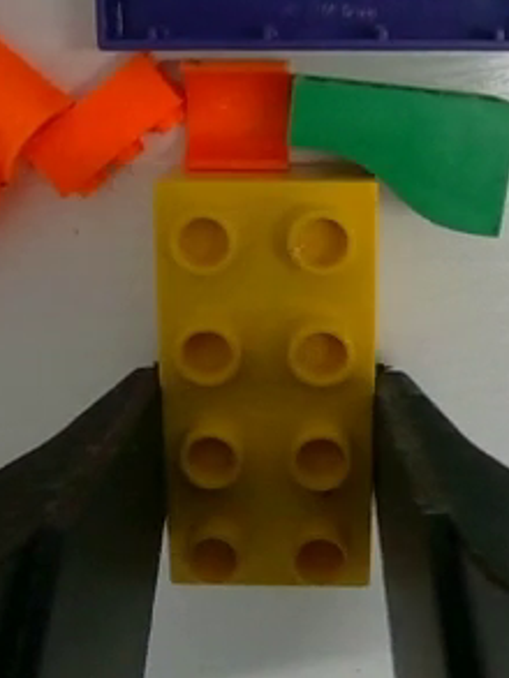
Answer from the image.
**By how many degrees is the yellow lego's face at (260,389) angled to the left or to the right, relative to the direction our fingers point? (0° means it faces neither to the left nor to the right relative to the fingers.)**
4 degrees to the left

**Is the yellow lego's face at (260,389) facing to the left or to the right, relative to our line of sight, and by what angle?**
7 degrees to the left

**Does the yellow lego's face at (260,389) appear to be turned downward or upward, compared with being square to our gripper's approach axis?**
upward

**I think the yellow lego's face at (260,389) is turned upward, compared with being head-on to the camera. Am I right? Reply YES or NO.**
NO

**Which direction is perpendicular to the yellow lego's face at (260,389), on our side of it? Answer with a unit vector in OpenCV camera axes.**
[-0.12, 0.32, -0.94]

